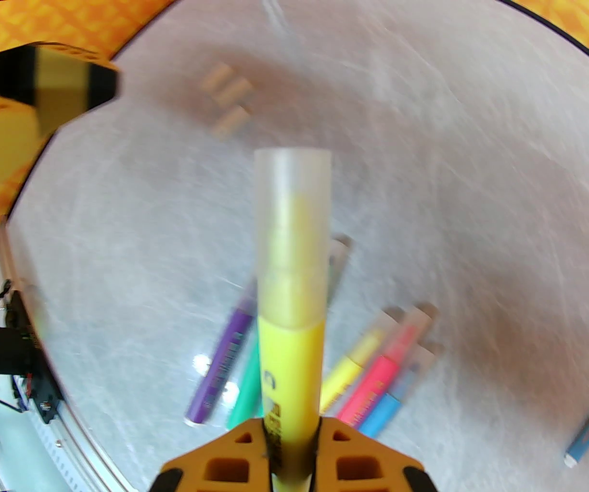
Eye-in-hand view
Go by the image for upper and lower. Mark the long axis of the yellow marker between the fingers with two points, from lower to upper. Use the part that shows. [289, 491] and [292, 148]
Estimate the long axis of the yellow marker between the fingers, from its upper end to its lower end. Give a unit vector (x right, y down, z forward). x=-0.01, y=0.99, z=0.14
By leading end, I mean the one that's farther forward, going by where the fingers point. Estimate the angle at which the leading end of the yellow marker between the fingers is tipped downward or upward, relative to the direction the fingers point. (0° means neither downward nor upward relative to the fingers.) up by 74°
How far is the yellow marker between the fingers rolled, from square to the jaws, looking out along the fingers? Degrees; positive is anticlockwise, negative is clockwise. -1
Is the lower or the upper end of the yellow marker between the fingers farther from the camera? lower
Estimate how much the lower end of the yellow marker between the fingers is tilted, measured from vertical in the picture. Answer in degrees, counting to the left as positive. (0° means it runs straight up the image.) 1
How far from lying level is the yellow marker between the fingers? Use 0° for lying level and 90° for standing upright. 23°
